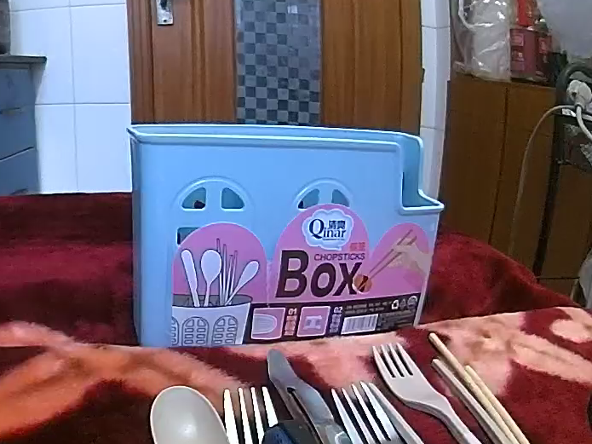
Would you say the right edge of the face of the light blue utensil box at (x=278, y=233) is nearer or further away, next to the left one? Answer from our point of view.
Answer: Further away.
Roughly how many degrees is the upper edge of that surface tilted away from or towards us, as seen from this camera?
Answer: Towards us by 17°.
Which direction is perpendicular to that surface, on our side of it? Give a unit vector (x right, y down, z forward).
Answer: [0.37, 0.26, -0.89]
